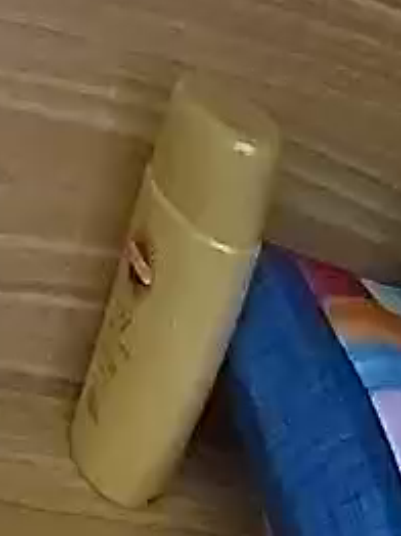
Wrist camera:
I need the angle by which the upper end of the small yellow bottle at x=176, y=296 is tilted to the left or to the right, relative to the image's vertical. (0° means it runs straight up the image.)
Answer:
17 degrees to the right
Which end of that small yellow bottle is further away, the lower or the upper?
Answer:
The lower end
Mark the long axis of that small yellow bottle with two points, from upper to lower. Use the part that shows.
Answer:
x=229, y=91 and x=107, y=497
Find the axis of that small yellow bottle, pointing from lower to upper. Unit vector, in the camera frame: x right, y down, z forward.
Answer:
(0.31, -0.85, -0.42)
